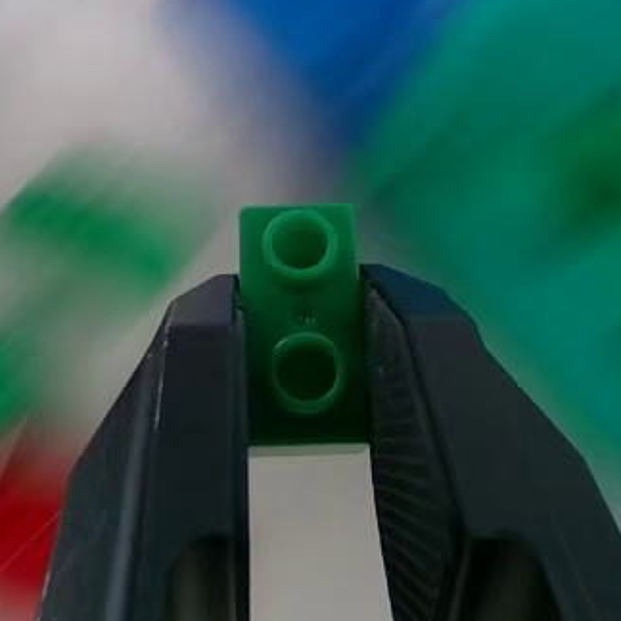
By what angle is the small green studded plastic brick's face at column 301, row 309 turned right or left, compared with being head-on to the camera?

Right by 4°.

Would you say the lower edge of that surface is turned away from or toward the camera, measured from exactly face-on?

Toward the camera.

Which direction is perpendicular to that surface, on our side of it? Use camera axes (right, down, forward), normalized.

[0.08, -0.29, -0.95]

